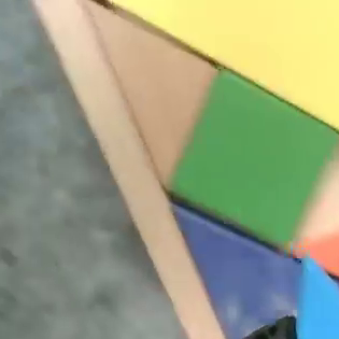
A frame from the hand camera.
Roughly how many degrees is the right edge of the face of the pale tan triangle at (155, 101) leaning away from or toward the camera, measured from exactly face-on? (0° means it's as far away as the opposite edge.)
7 degrees toward

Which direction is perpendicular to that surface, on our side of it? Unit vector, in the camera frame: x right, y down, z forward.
[-0.11, 0.11, -0.99]

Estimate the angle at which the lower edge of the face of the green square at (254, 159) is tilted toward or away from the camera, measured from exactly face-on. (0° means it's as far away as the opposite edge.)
4 degrees away

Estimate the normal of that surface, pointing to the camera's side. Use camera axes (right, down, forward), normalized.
[-0.18, 0.10, -0.98]

